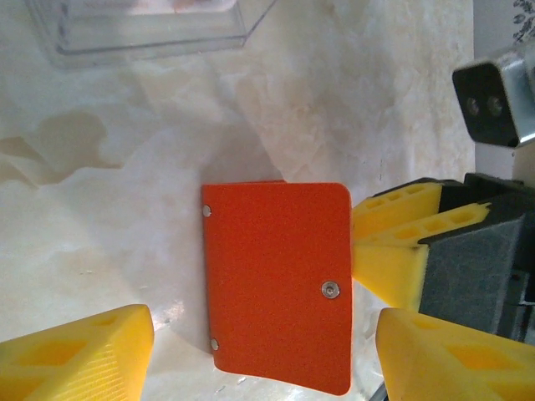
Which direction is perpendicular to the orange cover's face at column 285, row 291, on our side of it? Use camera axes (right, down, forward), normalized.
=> (-0.40, 0.12, -0.91)
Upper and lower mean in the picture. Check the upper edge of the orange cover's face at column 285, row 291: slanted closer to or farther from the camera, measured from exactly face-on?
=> closer to the camera
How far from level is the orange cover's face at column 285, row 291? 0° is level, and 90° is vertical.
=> 68 degrees
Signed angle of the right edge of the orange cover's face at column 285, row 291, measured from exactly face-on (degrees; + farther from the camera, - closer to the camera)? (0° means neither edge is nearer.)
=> -22
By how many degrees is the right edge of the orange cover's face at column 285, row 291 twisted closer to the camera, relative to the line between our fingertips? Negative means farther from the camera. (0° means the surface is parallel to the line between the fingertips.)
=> 24
